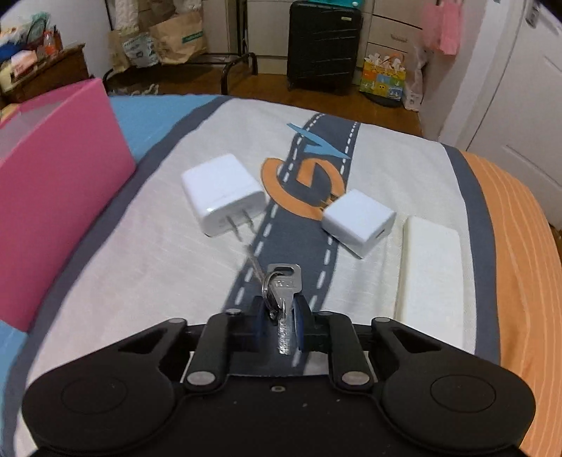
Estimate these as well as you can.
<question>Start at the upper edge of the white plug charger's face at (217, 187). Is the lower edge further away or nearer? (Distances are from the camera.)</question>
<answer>nearer</answer>
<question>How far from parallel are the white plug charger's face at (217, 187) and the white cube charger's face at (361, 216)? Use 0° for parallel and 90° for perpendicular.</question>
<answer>7 degrees</answer>
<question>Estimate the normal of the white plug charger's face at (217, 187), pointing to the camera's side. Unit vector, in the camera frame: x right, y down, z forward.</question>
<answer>(-0.01, -0.58, -0.81)</answer>
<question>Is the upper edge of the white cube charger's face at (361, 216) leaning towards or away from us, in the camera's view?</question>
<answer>away</answer>
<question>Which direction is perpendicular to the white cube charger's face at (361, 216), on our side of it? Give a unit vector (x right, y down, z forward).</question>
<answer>(-0.12, -0.64, -0.76)</answer>
